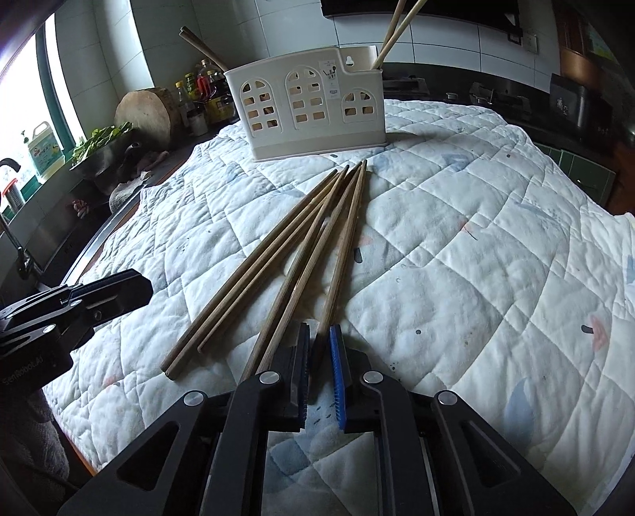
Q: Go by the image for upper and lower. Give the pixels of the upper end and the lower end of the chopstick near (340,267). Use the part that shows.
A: (365,160) and (311,373)
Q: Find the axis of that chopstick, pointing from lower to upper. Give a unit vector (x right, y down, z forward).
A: [0.25, -0.73, 0.64]
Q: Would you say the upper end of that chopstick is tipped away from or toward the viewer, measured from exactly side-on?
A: away
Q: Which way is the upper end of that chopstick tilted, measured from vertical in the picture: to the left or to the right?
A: right
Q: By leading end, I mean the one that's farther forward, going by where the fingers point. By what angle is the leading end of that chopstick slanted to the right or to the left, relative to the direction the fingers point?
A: right by 18 degrees
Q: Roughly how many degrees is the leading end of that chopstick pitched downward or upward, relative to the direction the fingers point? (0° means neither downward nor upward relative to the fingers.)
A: up by 37 degrees
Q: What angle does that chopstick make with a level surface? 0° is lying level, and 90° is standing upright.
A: 0 degrees
